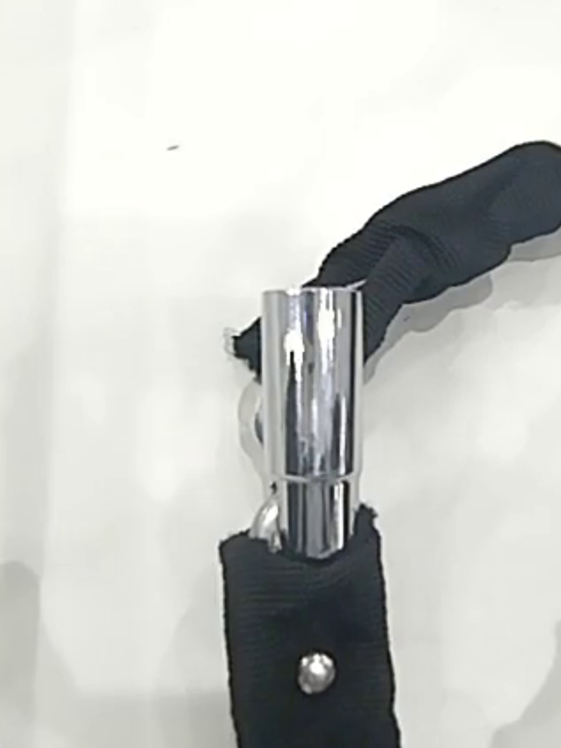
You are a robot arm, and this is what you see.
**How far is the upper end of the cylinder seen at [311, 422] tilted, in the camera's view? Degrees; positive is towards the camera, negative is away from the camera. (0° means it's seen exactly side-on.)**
-2

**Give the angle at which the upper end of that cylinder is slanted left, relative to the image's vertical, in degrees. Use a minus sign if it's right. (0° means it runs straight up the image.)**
1

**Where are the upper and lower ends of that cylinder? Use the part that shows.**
[310, 287] and [313, 557]

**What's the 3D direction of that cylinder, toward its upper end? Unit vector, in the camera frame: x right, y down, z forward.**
[-0.01, -1.00, 0.09]

